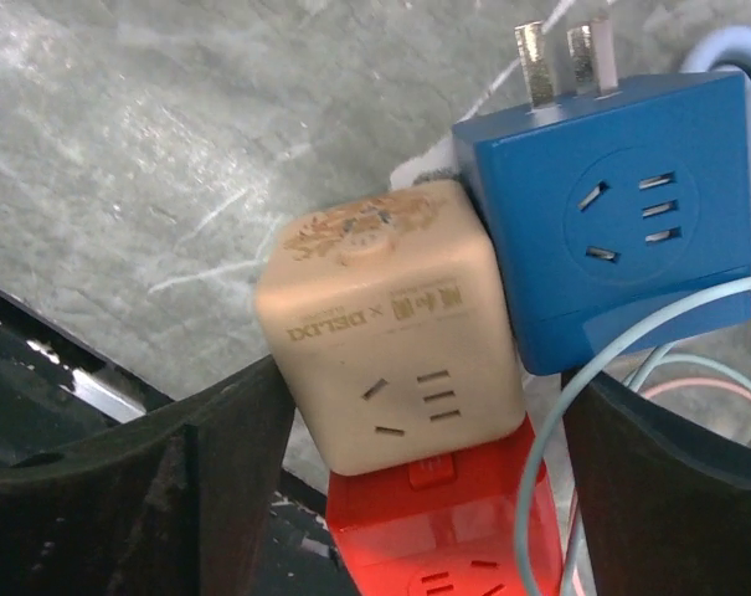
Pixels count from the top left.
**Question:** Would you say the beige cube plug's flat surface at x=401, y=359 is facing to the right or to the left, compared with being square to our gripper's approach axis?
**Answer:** to the right

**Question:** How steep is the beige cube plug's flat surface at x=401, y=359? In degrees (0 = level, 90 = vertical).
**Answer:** 7 deg

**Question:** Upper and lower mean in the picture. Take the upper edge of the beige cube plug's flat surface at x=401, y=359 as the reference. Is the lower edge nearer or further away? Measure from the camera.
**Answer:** further away

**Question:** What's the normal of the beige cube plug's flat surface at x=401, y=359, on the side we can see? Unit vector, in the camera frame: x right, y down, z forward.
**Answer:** [0.01, 0.46, -0.89]

